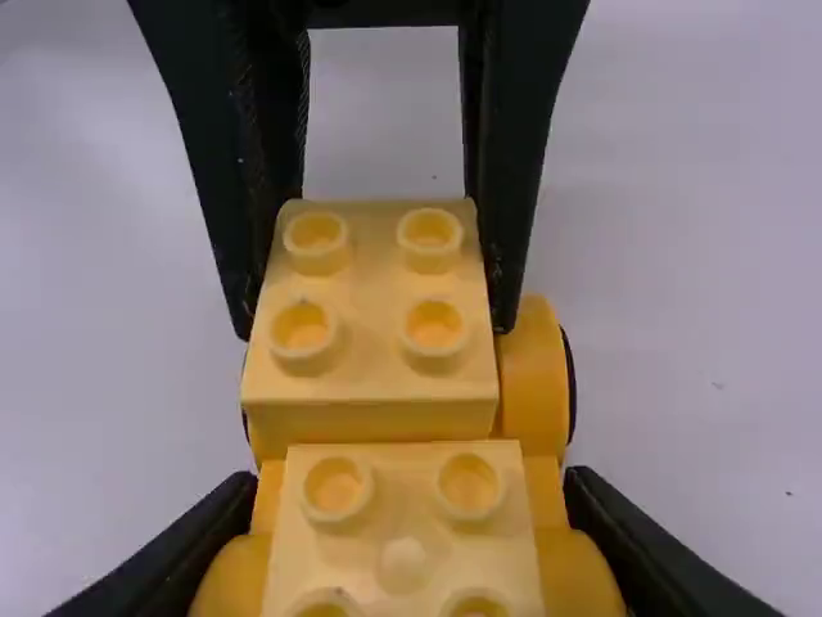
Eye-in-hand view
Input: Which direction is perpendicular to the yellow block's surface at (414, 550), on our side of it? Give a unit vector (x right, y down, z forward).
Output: (-0.04, -0.65, -0.76)
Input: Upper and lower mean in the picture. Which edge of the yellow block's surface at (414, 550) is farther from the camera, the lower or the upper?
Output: Upper.
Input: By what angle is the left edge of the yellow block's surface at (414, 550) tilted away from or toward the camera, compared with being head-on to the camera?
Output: 2° away.
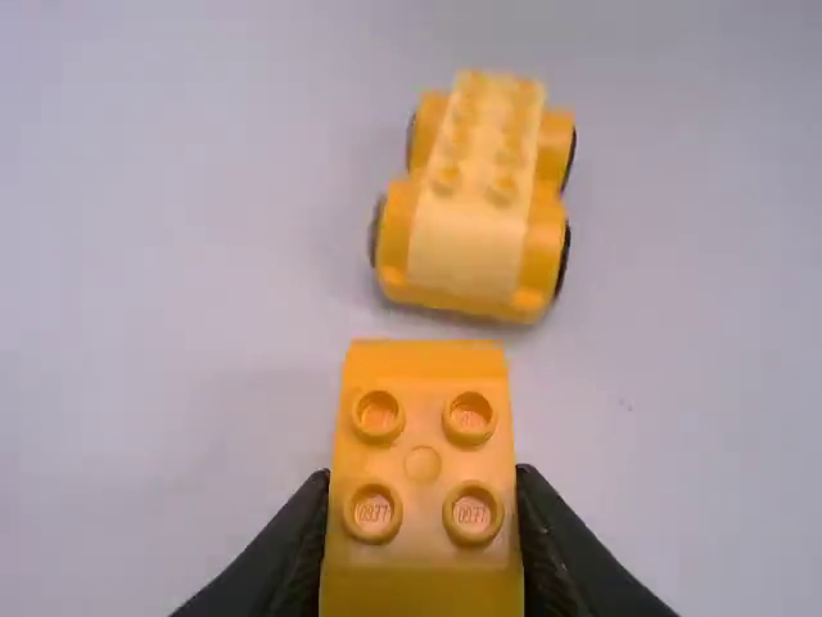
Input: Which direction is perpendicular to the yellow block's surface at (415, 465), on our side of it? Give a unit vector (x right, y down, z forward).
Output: (-0.04, -0.44, -0.89)
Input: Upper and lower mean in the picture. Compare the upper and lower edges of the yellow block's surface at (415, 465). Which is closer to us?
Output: Lower.
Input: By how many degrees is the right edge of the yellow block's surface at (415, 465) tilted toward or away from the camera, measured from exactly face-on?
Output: 2° toward.
